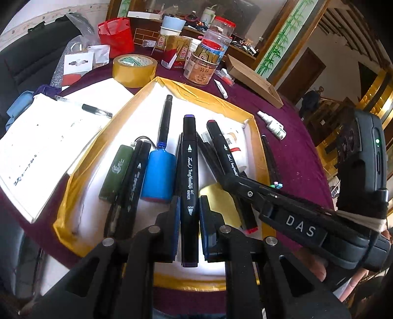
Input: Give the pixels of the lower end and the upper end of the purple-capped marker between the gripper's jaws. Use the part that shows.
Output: (189,267) and (189,114)
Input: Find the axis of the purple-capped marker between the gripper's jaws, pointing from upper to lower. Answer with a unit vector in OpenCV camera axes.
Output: (0.02, 0.90, -0.43)
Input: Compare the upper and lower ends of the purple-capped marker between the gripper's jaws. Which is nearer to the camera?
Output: Lower
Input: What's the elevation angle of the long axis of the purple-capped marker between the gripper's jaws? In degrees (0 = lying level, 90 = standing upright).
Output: 10°
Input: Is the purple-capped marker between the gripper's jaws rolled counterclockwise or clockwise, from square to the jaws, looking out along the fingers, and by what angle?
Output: 0°
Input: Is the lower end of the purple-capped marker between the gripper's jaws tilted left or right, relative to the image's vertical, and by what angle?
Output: 0°
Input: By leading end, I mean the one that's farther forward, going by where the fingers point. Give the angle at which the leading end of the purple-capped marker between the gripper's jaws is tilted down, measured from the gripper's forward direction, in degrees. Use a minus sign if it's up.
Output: -50
